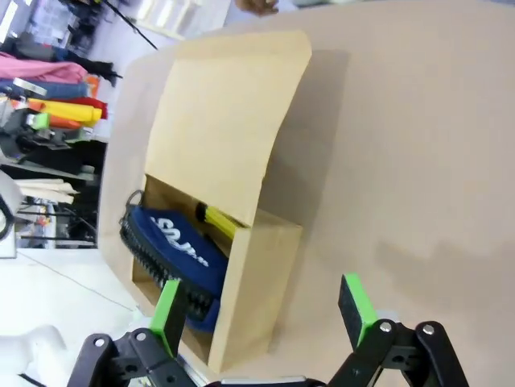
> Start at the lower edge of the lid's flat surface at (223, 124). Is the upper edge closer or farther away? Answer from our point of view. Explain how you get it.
Normal (right, down, forward): (-0.64, -0.14, -0.76)
Result: Farther away.
